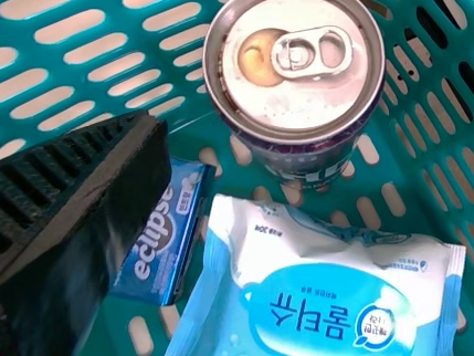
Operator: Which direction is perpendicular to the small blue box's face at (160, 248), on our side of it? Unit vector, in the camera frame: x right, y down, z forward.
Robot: (-0.21, -0.05, -0.98)
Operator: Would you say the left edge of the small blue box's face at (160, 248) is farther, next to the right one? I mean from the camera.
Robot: Yes.
